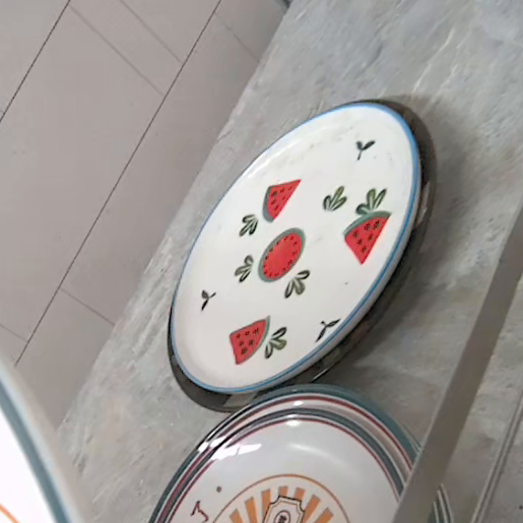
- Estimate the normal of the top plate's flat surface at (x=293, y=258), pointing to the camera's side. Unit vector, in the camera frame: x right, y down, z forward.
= [-0.65, -0.53, -0.54]
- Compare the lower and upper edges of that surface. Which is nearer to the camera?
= Lower.
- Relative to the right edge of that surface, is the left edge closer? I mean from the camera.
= Nope.
